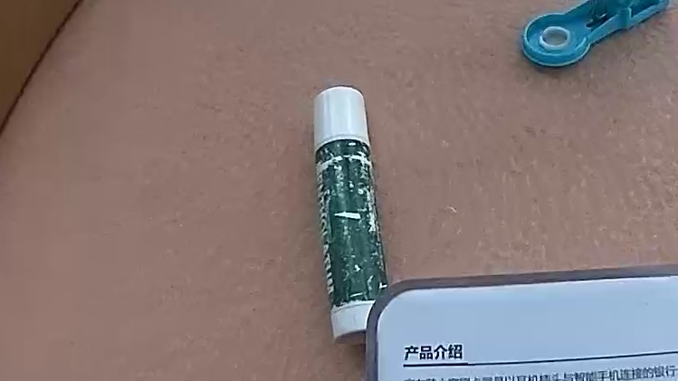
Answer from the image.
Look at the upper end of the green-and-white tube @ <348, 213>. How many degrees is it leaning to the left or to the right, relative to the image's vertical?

left by 5°

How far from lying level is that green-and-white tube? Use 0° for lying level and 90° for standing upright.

0°

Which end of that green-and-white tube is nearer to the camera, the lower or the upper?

lower

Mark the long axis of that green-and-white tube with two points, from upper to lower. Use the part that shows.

<339, 86> and <363, 339>

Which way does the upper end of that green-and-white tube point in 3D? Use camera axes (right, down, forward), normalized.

(-0.08, -0.89, 0.46)

